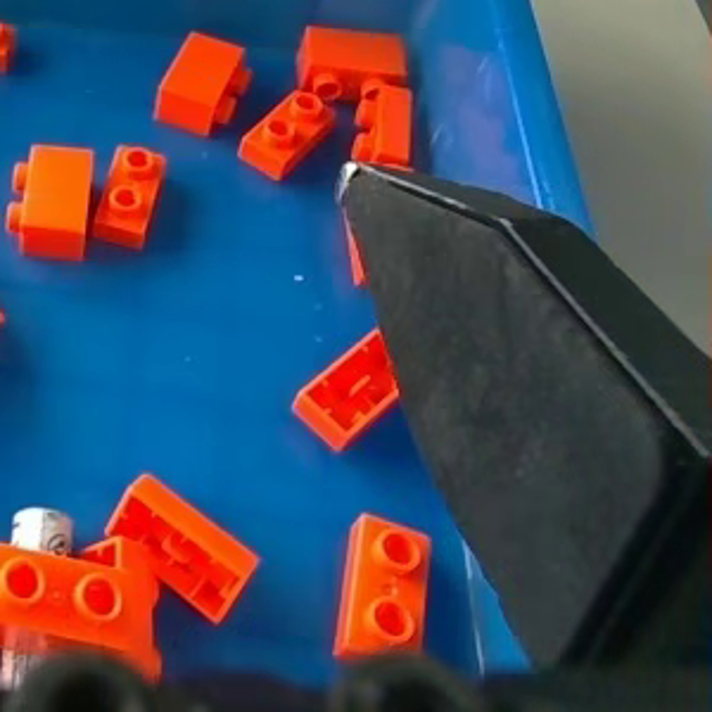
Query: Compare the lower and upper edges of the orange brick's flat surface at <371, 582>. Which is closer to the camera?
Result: Lower.
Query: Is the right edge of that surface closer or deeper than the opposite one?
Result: Deeper.
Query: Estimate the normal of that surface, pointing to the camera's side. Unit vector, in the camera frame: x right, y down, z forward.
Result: (0.33, -0.44, -0.84)
